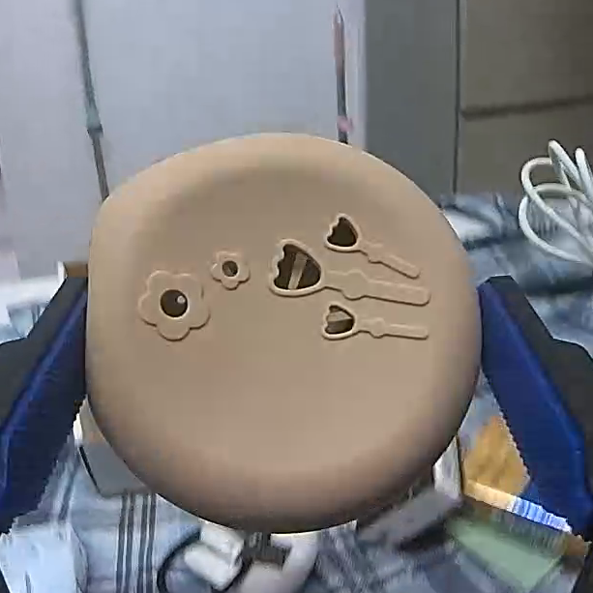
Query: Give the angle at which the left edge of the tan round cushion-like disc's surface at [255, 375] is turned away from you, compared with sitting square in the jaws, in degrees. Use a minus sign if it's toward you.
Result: -4
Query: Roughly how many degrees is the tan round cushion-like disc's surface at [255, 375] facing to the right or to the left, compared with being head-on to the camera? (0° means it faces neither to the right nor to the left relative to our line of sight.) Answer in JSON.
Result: {"direction": "right", "degrees": 2}
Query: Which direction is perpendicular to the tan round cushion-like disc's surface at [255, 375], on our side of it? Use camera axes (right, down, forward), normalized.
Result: x=0.09, y=-0.26, z=-0.96
